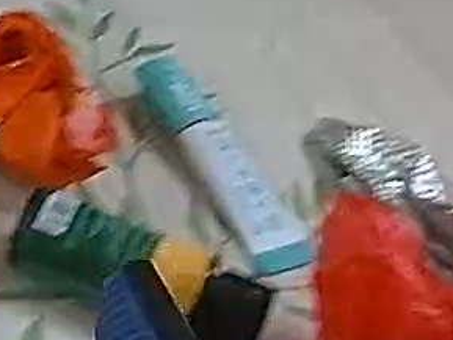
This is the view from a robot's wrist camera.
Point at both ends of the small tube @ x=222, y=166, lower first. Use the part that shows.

x=293, y=273 and x=147, y=60

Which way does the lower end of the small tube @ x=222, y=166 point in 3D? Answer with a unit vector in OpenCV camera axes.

(0.52, 0.74, -0.43)

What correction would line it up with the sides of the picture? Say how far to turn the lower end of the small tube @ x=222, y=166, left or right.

turn it left by 34 degrees

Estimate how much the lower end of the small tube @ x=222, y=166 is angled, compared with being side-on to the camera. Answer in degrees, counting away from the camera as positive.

-26

